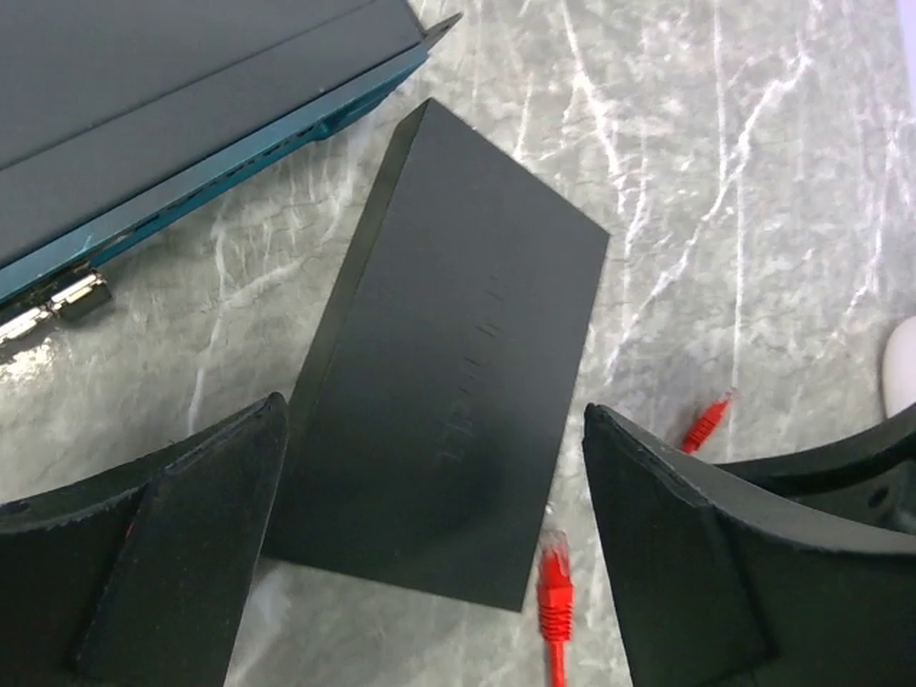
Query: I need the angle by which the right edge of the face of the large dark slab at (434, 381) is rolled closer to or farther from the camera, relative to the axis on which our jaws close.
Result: 34 degrees farther
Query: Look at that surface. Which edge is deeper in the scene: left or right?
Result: right
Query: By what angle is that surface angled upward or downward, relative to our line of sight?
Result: 3 degrees up
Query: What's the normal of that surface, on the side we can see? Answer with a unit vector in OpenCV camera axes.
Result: x=0.56, y=-0.11, z=-0.82
